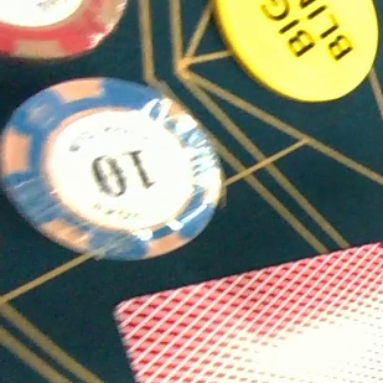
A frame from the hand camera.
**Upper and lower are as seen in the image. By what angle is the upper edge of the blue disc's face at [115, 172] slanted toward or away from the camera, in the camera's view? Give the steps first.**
Normal (right, down, forward): (0.24, 0.01, -0.97)
Result: 0 degrees

